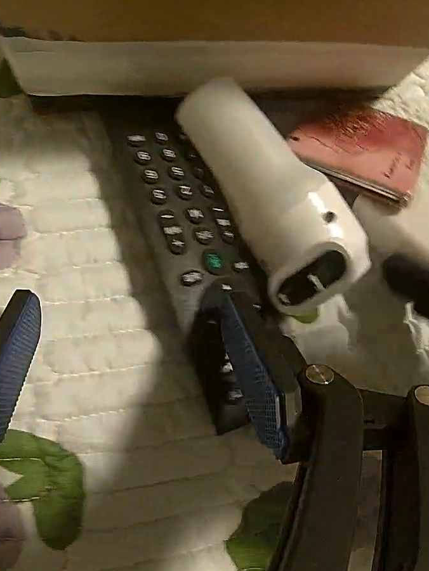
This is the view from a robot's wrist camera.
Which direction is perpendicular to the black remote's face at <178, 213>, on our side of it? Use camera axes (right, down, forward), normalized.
x=0.31, y=-0.28, z=-0.91

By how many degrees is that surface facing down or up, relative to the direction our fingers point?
Up by 44 degrees.

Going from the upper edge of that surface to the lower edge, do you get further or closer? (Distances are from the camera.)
Closer.

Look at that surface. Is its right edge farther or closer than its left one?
Farther.

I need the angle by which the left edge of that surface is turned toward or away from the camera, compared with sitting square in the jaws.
Toward by 6 degrees.

